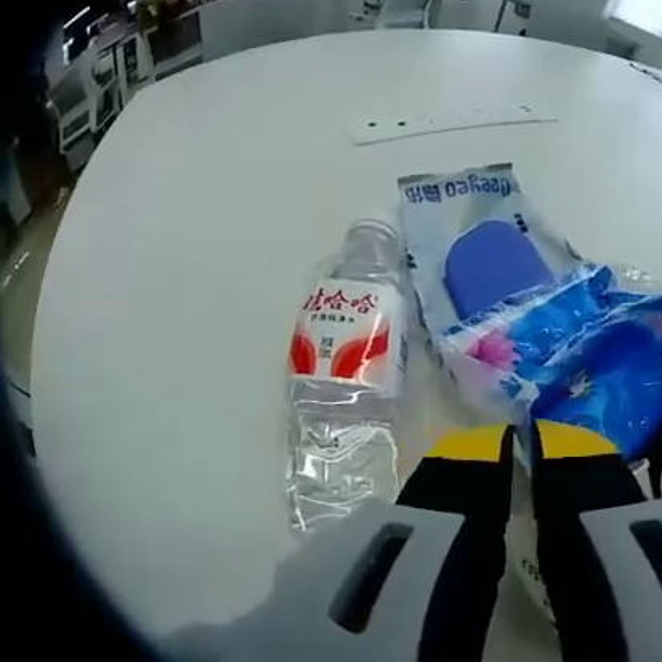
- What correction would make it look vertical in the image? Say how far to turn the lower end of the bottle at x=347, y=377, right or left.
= Turn it right by 7 deg.
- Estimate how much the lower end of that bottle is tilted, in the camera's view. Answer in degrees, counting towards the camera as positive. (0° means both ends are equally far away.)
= 25
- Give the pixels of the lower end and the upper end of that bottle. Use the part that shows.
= x=341, y=535 and x=378, y=220
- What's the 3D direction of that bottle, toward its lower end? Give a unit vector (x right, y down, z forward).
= [-0.21, 0.87, -0.45]
